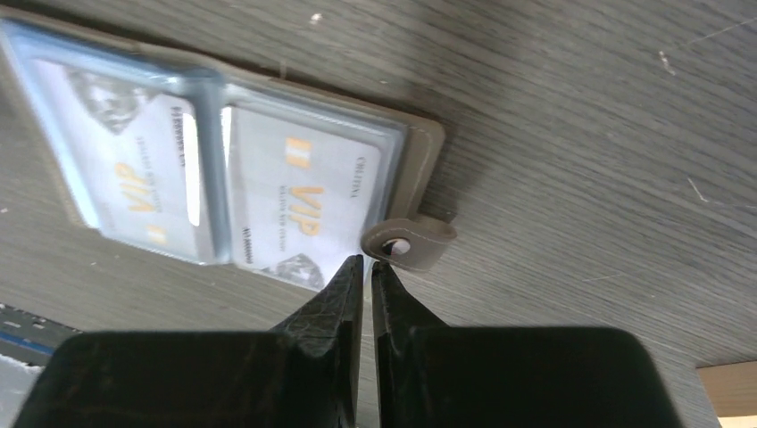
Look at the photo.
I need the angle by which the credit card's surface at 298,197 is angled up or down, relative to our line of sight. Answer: down by 42°
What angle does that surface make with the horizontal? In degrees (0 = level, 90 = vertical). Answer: 1°
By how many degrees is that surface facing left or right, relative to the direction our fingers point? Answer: left by 11°
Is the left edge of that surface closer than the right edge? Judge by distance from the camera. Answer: no
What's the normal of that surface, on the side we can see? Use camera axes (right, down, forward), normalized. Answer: x=-0.18, y=0.66, z=-0.73
